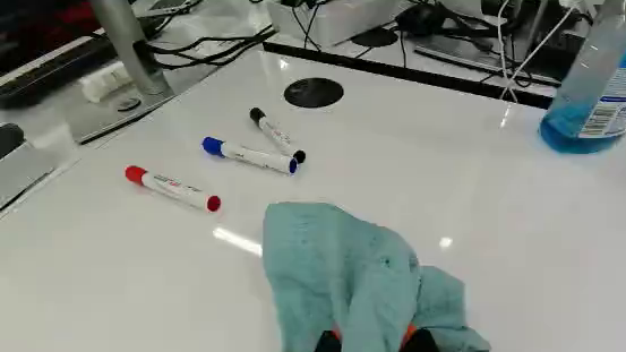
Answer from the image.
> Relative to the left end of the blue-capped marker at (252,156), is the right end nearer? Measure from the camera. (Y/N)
Y
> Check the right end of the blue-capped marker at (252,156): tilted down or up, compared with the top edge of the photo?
down
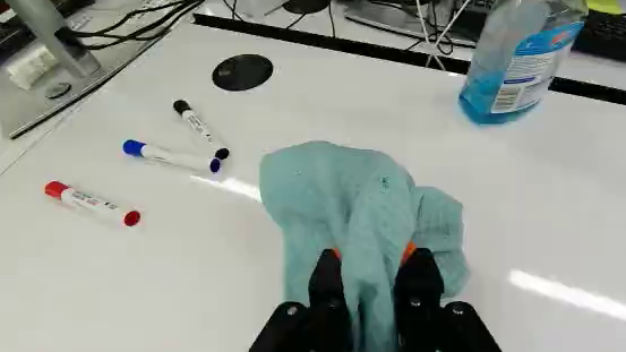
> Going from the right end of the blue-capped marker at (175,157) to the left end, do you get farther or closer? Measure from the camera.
farther
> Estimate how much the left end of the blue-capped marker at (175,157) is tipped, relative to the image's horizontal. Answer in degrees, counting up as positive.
13
